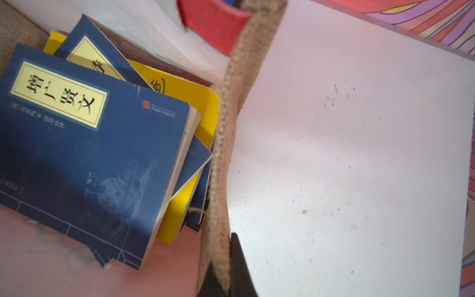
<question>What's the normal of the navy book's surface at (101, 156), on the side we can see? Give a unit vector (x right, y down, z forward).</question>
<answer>[-0.03, -0.01, -1.00]</answer>
